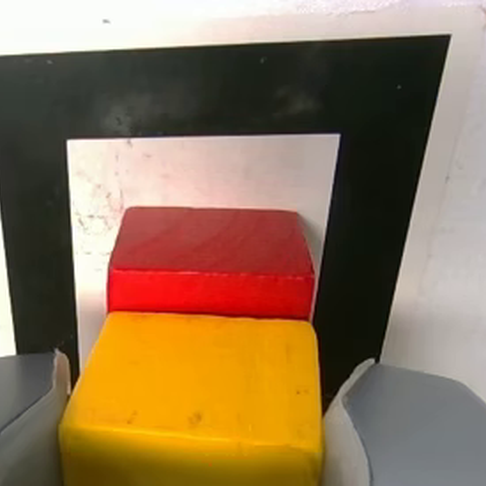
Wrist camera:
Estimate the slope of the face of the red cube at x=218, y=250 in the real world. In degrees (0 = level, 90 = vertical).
90°
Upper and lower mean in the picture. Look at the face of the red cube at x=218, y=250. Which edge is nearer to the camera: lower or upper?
the lower edge
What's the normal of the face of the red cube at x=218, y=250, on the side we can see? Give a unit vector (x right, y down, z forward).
[0.07, -0.94, -0.34]
